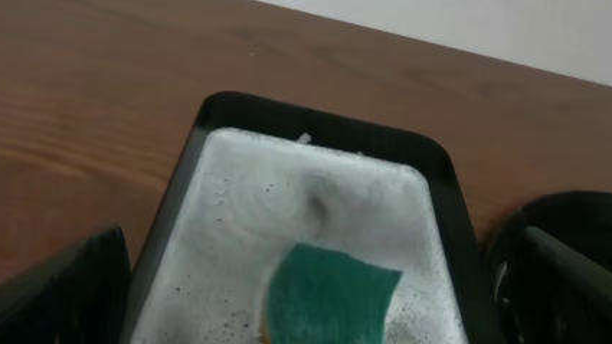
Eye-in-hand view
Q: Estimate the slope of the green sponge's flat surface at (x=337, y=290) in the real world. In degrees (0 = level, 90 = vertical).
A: 4°
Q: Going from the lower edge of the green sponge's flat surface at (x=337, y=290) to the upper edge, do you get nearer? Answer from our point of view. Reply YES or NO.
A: NO
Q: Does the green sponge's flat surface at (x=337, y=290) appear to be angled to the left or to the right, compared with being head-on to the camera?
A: to the right
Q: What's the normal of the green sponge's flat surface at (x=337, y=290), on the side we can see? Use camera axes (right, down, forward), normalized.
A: [0.31, -0.68, -0.66]
